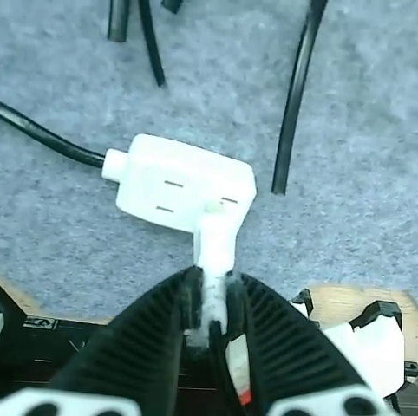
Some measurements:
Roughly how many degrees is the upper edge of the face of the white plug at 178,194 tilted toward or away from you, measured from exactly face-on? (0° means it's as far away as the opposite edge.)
33° toward me
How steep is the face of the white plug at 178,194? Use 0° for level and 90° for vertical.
4°
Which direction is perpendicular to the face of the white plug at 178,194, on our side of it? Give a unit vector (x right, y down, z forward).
(-0.04, 0.56, -0.82)
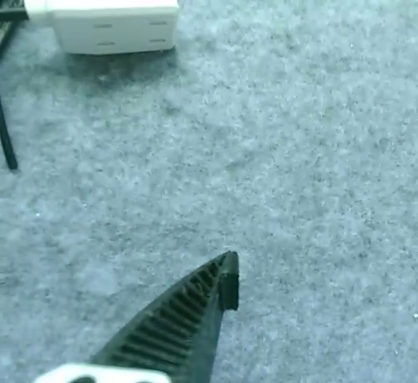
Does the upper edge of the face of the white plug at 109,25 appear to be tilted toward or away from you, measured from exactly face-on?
toward me
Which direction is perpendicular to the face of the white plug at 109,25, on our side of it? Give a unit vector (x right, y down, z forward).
(0.15, 0.85, -0.50)
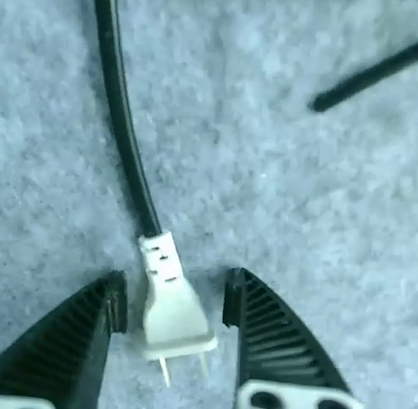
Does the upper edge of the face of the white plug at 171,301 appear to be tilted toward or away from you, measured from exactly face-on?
toward me
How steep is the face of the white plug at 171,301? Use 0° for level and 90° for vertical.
3°
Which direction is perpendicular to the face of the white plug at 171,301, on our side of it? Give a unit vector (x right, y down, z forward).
(0.20, 0.36, -0.91)
